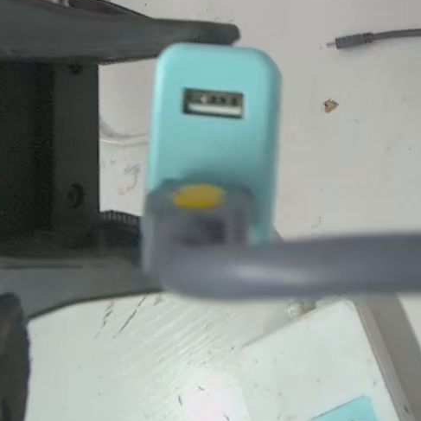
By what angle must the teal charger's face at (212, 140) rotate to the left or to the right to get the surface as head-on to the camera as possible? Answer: Turn it to the left by 3 degrees
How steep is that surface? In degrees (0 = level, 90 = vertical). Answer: 40 degrees
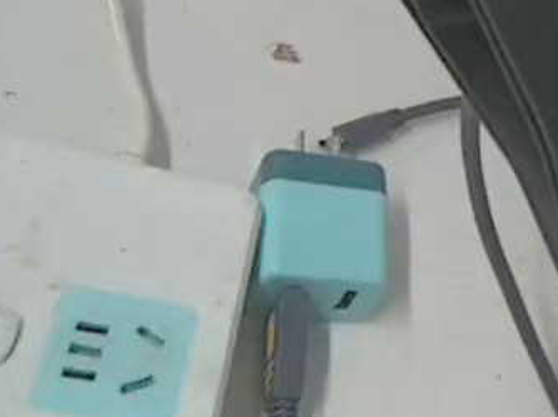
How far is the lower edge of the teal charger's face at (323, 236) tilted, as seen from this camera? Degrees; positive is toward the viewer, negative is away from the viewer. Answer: 30
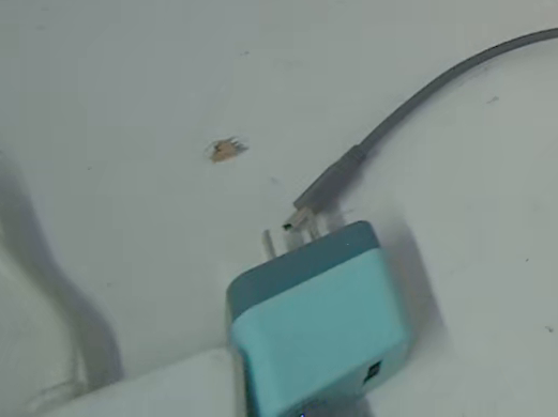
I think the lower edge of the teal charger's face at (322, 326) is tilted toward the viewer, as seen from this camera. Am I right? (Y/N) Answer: Y
